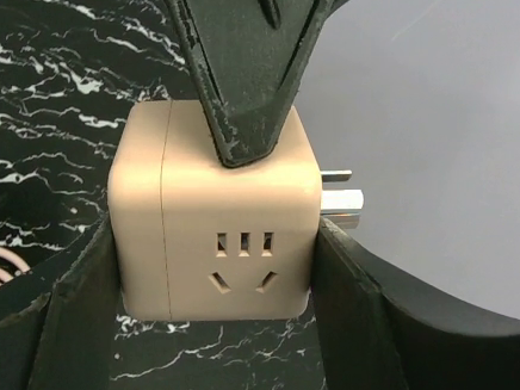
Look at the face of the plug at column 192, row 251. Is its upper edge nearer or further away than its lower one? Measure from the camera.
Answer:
Nearer.
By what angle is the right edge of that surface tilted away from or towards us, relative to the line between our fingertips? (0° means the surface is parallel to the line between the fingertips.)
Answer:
1° away.
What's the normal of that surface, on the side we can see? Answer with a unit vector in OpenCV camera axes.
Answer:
[0.09, 0.56, -0.82]
